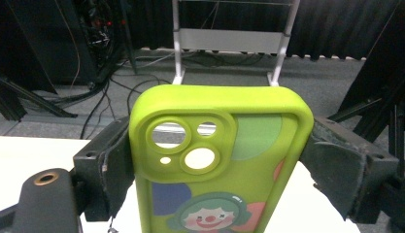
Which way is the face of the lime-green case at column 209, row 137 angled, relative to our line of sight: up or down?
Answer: down
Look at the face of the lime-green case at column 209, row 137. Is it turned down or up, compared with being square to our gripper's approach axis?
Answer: down
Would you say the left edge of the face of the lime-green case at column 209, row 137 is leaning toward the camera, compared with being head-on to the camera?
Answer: yep
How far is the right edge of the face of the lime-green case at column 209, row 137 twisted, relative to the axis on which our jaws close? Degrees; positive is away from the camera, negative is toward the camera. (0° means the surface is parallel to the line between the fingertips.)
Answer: 7
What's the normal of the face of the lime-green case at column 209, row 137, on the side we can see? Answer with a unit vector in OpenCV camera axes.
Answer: x=0.14, y=0.51, z=-0.85
